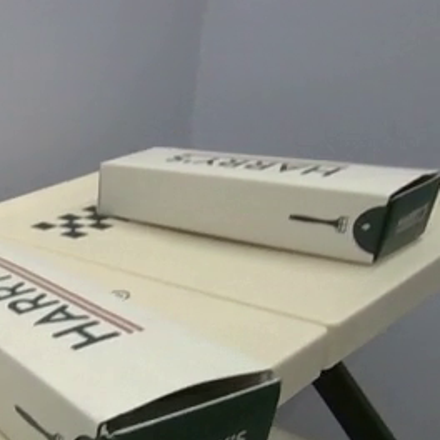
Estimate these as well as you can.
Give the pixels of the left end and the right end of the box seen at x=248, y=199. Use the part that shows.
x=99, y=176 and x=426, y=225
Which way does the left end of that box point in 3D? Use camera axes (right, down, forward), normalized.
x=-0.86, y=-0.21, z=0.47
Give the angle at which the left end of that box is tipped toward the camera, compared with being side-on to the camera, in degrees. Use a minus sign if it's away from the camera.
-28
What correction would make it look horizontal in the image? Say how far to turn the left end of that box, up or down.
turn it down by 8 degrees
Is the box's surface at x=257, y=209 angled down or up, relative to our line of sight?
down
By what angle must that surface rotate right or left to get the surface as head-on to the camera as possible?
turn it right by 29 degrees
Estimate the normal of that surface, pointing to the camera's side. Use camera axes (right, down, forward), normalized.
x=-0.51, y=0.18, z=-0.84
